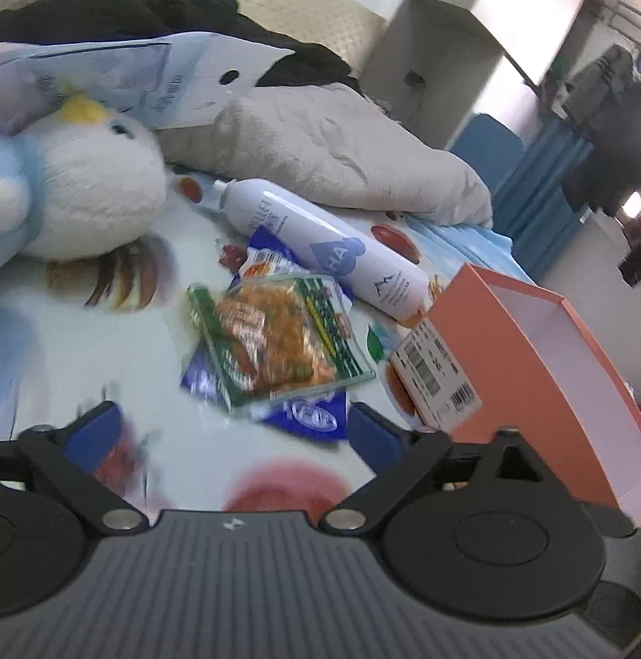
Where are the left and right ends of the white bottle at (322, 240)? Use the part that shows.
(215, 182) and (424, 305)
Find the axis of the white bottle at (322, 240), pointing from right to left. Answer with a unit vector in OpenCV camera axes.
x=-0.85, y=-0.48, z=-0.23
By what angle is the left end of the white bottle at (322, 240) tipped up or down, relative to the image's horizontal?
Up by 30°
